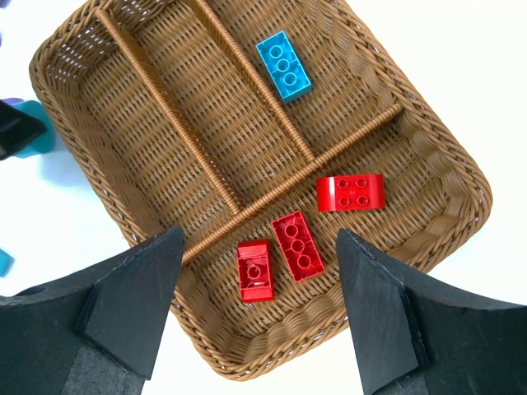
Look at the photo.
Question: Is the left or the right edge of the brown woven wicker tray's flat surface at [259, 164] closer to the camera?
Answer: Right.

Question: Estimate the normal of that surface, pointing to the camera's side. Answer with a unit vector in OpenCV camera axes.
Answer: [-0.16, -0.03, -0.99]

